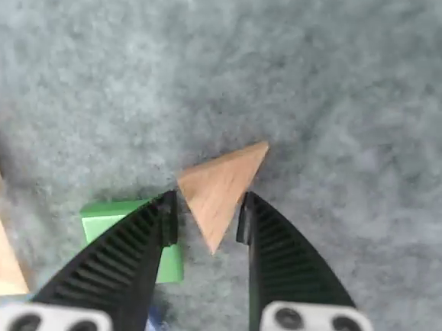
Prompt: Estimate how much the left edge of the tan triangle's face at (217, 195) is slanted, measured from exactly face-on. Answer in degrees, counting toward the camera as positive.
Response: 0

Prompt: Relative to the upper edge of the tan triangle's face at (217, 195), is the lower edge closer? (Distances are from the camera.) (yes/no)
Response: No

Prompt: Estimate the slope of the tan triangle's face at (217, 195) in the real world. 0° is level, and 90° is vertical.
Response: 3°

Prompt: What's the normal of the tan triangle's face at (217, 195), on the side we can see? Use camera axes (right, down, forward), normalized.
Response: x=0.02, y=0.41, z=-0.91

